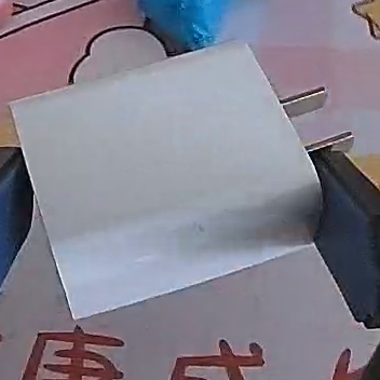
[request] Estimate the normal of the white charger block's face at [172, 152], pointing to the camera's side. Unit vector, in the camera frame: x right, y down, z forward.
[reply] x=-0.01, y=-0.50, z=-0.86
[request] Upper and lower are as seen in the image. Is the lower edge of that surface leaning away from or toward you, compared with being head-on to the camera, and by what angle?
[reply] 33° toward
